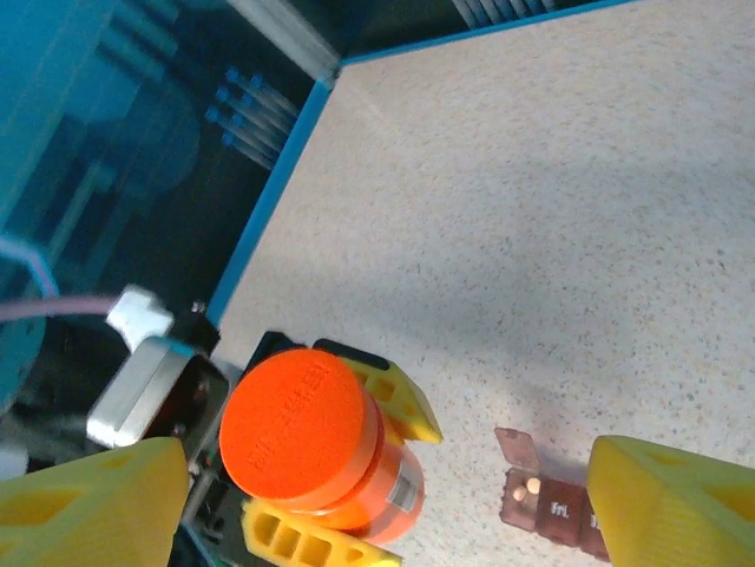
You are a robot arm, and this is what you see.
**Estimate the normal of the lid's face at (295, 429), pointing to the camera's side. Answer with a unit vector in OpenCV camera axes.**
[-0.15, -0.57, -0.81]

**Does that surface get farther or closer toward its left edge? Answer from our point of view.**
Farther.

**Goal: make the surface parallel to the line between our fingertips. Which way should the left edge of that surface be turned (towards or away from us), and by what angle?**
Turn it towards us by 8 deg.

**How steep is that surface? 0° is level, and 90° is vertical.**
31 deg.

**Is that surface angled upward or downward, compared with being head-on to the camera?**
Up.

